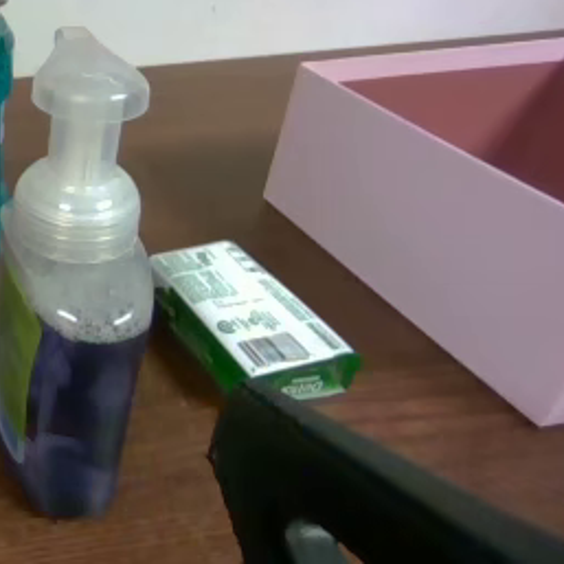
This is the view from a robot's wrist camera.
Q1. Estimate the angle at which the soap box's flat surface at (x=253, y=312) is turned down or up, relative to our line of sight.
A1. Up by 50 degrees

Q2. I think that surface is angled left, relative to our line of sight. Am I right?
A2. No

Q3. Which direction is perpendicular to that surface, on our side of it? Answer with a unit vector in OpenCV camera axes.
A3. [0.23, -0.78, -0.59]

